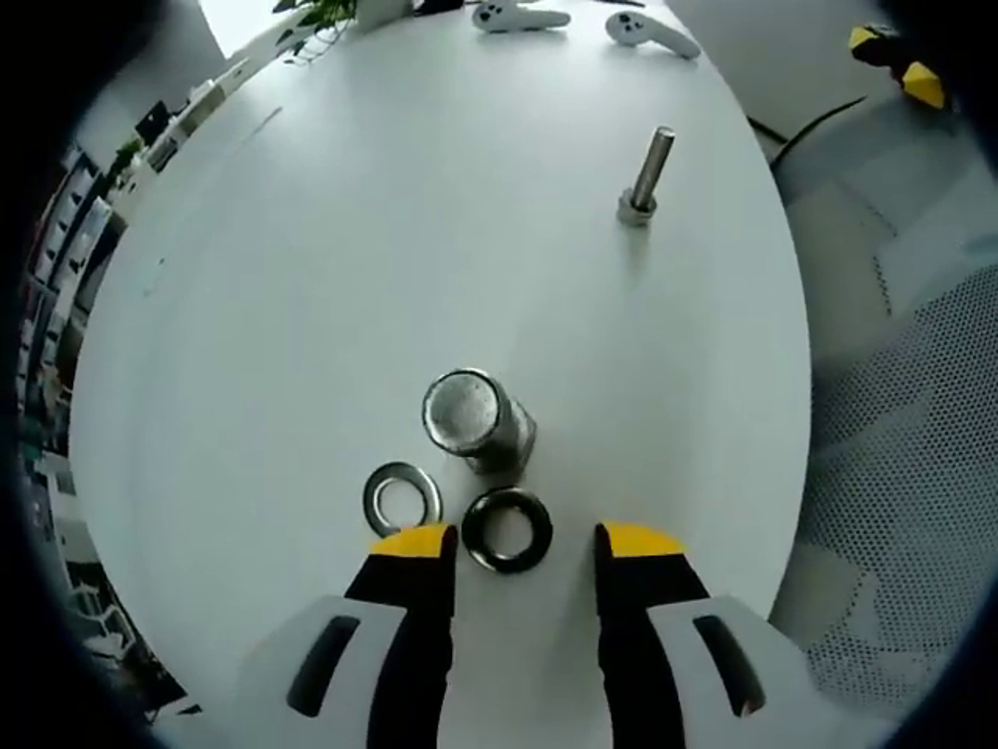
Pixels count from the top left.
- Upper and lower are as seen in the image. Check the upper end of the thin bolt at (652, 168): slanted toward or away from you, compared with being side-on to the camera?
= Toward me
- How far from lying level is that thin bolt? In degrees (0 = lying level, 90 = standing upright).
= 89°
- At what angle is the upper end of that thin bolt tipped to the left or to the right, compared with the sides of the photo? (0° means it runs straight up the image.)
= 21° to the right
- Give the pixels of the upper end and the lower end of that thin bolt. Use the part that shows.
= (667, 127) and (636, 209)
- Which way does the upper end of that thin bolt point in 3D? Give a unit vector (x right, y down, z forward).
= [-0.09, -0.23, -0.97]
